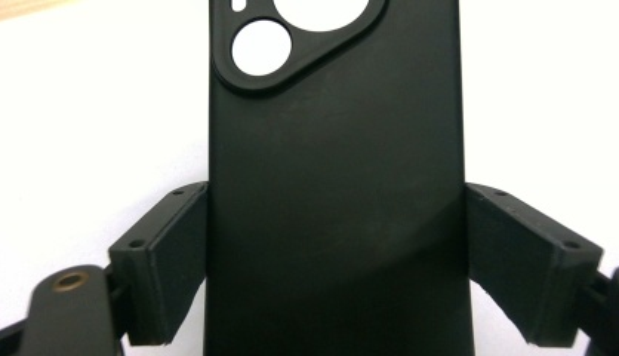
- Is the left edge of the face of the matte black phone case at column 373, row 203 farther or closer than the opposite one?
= closer
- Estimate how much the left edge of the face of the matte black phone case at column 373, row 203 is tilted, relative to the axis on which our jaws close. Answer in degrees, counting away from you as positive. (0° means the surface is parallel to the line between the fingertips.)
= -5
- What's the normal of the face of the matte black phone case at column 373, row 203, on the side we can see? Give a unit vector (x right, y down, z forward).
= (0.10, 0.05, -0.99)
